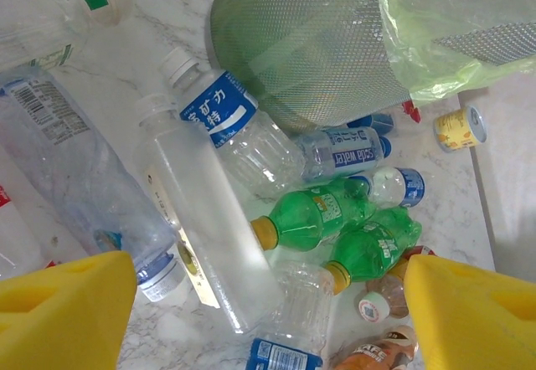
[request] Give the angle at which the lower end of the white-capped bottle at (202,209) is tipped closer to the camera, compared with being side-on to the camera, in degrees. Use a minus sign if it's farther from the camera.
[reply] -1
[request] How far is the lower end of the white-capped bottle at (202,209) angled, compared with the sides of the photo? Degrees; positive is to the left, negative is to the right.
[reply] -24
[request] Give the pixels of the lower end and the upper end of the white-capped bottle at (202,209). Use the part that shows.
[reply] (256,326) and (151,94)
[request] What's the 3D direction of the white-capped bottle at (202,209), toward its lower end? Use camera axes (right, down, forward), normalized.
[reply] [0.42, 0.91, 0.02]
